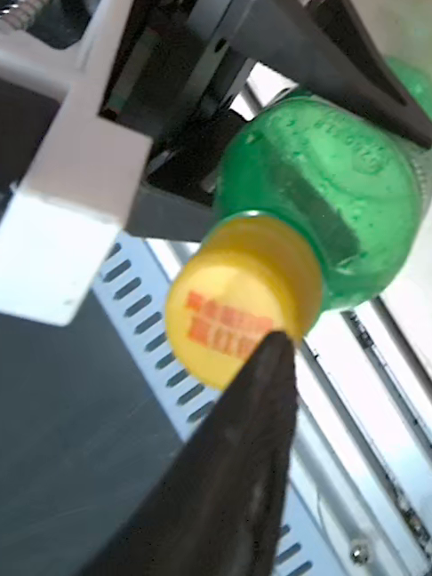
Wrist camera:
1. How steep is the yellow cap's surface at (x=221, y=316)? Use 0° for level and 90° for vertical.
8°
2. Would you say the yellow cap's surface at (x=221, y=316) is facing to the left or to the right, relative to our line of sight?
to the left
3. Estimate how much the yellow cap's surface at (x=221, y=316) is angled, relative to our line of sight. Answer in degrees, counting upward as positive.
-30
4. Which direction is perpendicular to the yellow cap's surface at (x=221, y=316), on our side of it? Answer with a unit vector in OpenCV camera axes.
[-0.31, 0.44, -0.84]
